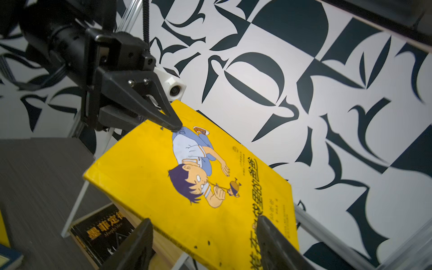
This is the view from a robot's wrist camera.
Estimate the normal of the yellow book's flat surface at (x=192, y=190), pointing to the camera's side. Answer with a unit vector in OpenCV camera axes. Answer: (0.55, -0.60, -0.58)
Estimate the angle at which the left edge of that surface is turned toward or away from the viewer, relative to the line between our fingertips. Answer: 30 degrees toward
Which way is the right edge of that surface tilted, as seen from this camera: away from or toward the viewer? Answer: away
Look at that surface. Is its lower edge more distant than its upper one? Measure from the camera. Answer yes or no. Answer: no
